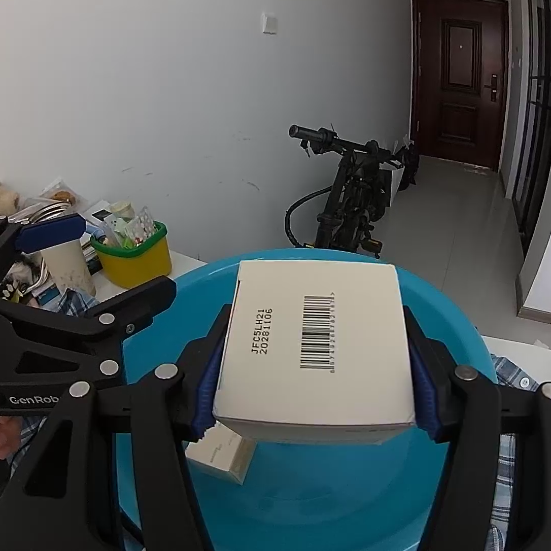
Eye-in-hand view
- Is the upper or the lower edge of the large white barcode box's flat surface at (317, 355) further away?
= the upper edge
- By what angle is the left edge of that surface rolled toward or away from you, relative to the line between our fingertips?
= 0 degrees
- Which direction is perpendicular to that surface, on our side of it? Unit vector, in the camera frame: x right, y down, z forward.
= x=-0.09, y=-0.59, z=-0.80
